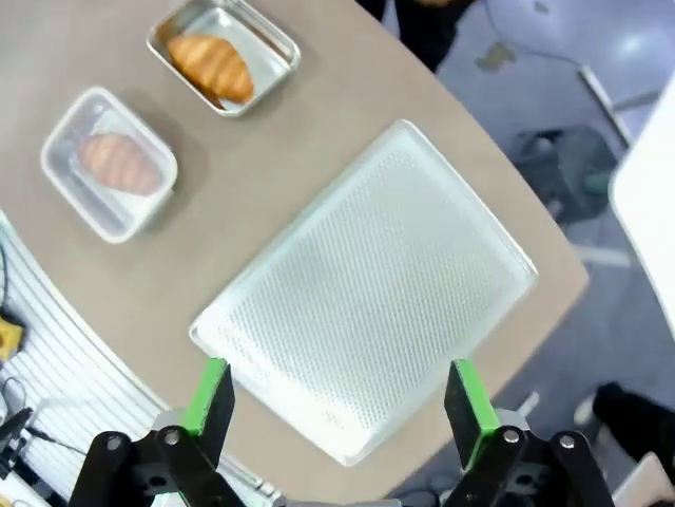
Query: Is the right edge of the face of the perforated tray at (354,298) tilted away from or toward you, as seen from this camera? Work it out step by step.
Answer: Normal (right, down, forward): (0.11, 0.07, -0.99)
Result: away
